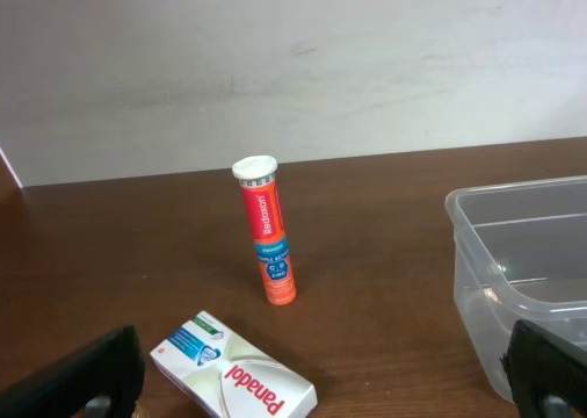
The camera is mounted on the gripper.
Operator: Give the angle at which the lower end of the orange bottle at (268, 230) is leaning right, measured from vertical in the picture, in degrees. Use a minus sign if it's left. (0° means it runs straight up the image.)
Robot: 13
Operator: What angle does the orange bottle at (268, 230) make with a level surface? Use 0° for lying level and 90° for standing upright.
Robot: 86 degrees
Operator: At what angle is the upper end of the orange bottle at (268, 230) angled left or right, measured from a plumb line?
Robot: 0 degrees
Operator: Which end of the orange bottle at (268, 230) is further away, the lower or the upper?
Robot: the lower end
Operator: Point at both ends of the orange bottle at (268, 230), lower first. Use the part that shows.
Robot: (284, 304) and (251, 156)
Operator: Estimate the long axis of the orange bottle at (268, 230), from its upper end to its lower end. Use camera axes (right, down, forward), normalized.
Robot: (0.14, 0.82, 0.55)
